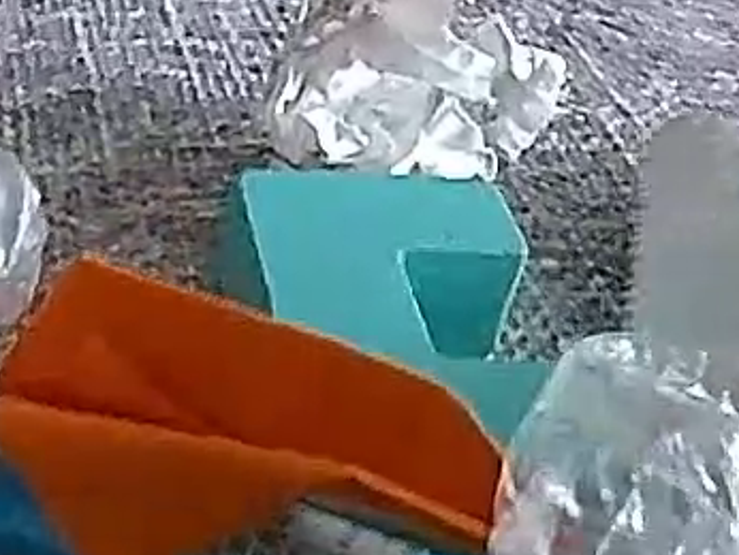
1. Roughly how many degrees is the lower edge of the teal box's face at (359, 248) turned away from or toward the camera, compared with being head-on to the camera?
Toward by 53°
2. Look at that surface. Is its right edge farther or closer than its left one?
Farther
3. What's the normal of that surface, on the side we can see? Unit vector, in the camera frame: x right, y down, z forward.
x=0.21, y=-0.77, z=-0.60
